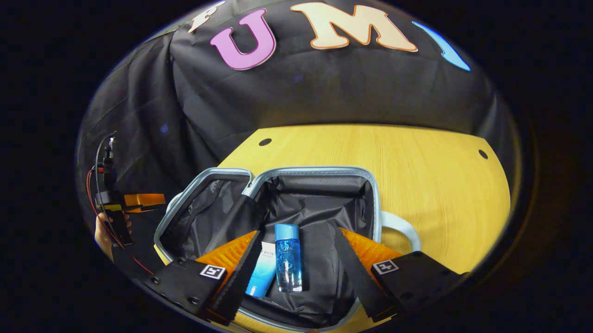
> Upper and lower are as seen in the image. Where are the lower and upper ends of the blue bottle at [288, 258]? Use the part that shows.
[290, 292] and [286, 224]
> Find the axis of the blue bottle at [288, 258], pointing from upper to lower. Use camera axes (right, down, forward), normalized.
[0.06, 0.71, -0.71]
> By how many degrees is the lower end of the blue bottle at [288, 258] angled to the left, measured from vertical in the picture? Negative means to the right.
-3
